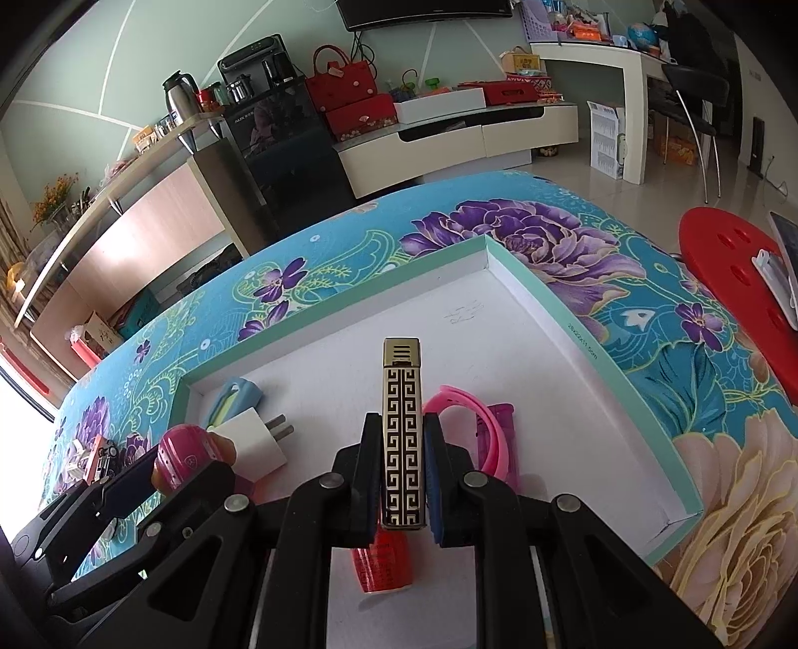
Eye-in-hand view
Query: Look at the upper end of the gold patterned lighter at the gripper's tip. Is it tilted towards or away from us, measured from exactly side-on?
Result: away
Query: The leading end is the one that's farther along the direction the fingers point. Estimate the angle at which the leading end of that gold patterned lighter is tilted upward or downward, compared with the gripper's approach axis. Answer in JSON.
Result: {"direction": "up", "degrees": 42}
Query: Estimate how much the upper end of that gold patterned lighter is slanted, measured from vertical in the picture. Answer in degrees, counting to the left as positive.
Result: 2
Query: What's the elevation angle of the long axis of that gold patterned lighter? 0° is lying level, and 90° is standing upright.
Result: 6°
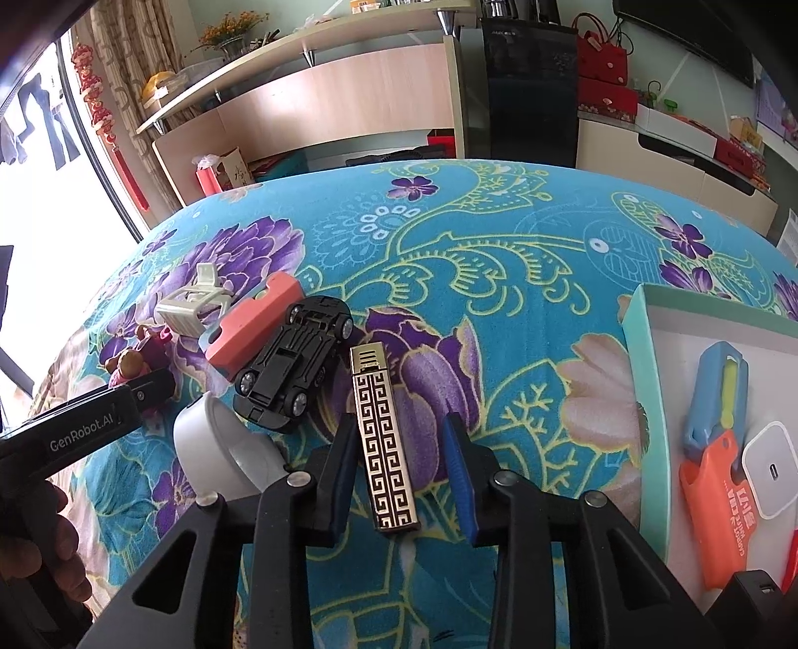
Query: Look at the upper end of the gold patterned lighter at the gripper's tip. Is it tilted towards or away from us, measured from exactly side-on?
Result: away
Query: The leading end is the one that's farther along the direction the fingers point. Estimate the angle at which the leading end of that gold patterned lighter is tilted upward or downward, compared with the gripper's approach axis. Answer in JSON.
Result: {"direction": "up", "degrees": 38}
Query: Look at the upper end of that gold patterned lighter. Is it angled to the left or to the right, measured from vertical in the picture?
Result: left
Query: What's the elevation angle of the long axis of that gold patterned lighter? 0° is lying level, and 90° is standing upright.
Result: 1°
